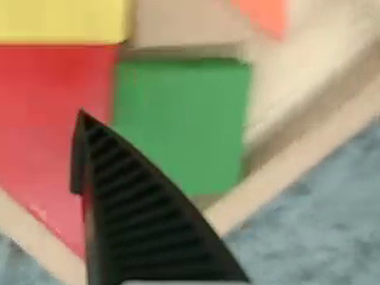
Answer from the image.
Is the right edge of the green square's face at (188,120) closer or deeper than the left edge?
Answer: deeper
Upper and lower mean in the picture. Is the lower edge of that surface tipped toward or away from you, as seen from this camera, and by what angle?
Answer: away from me by 25°
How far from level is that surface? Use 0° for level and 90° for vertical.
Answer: 3°
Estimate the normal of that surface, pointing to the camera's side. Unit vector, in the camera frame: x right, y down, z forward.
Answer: (0.25, 0.44, -0.87)
